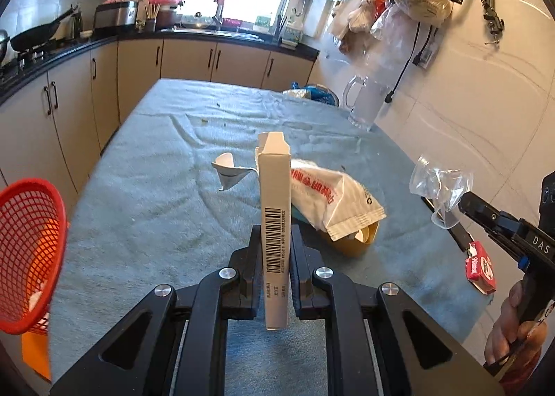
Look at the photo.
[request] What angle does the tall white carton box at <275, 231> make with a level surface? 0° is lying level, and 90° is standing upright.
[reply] 59 deg
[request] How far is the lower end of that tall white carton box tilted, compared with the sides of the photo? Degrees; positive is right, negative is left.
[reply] 1
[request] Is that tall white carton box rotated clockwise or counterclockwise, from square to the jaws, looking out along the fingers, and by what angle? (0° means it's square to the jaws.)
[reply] counterclockwise by 1 deg
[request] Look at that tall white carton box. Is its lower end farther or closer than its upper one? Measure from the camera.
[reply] farther
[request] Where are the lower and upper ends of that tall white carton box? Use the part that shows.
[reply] <276, 329> and <275, 131>
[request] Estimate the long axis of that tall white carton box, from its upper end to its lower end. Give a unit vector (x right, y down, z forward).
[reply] (0.01, 0.95, 0.31)
